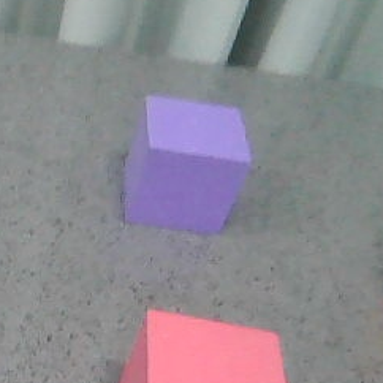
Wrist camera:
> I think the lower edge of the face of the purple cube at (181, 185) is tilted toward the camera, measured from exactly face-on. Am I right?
no
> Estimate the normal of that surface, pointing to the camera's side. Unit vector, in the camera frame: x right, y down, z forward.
x=0.09, y=0.62, z=-0.78
